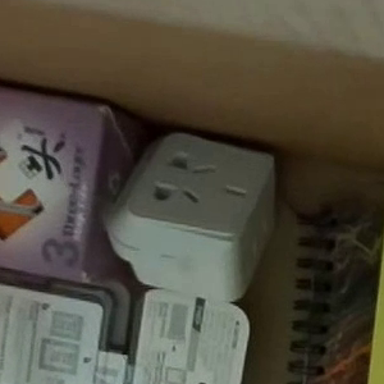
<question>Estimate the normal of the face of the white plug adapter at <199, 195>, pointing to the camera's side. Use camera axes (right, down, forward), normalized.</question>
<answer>x=-0.04, y=-0.70, z=-0.71</answer>
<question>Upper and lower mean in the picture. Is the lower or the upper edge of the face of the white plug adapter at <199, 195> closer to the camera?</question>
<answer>the lower edge</answer>
